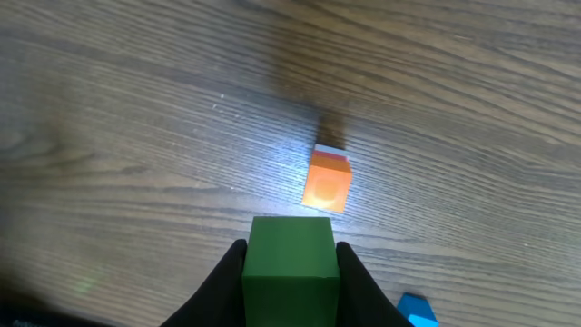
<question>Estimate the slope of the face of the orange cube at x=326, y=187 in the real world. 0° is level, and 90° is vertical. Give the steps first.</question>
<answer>Normal (right, down, forward): [-0.13, 0.25, -0.96]
Up: [-0.09, 0.26, -0.96]
Result: 2 deg</answer>
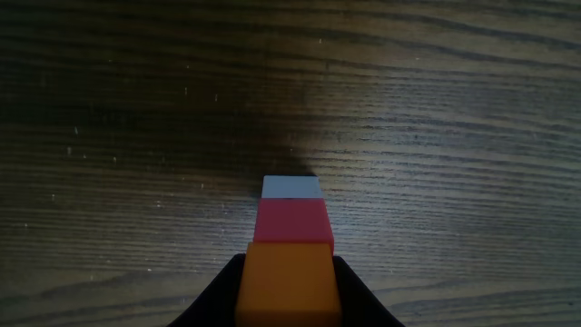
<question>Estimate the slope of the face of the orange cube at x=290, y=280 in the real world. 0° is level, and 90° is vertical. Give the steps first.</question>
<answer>Normal (right, down, forward): [0.01, -0.87, -0.50]
Up: [0.04, 0.35, -0.93]
Result: 81 deg</answer>
